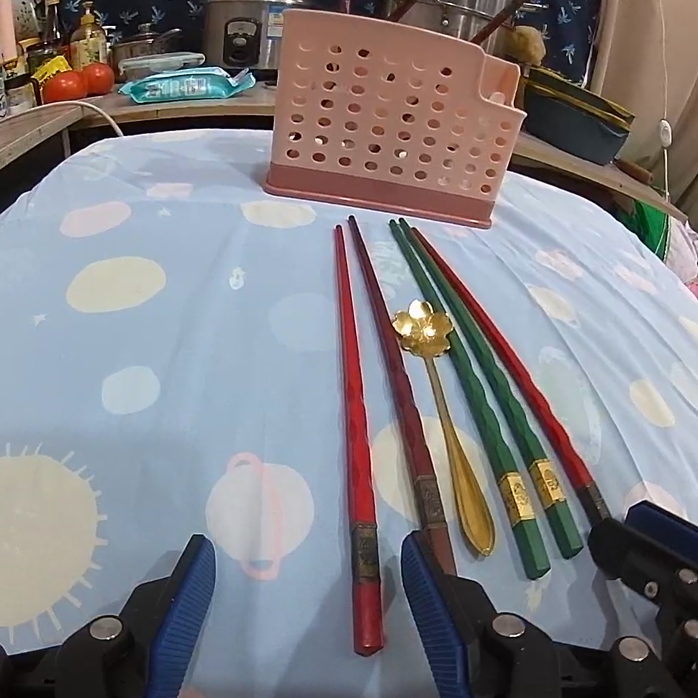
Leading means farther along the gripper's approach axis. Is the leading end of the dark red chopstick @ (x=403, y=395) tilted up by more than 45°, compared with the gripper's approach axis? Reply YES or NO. NO
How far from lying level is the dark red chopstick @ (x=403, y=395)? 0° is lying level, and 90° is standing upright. 0°
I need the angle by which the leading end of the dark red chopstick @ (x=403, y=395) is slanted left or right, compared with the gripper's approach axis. left by 3°
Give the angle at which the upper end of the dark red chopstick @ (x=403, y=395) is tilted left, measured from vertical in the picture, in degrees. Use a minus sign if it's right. 14
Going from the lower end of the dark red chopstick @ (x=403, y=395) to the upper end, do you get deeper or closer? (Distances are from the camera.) deeper
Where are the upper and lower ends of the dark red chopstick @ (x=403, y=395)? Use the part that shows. (x=350, y=216) and (x=443, y=577)
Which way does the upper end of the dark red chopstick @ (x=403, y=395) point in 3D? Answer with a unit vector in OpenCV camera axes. x=-0.12, y=-0.67, z=0.74
